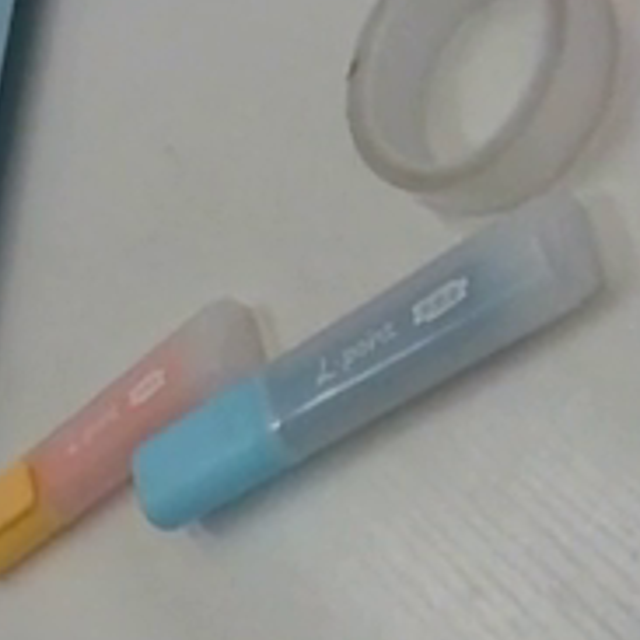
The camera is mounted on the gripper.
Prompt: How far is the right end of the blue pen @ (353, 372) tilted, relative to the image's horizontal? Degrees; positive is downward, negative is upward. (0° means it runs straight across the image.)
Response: -30

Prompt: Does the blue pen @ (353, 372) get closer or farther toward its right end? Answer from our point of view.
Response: closer

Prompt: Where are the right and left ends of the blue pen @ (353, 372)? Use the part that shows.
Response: (593, 231) and (137, 499)

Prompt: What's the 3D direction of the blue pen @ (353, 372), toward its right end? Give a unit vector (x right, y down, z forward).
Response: x=0.77, y=-0.46, z=-0.44

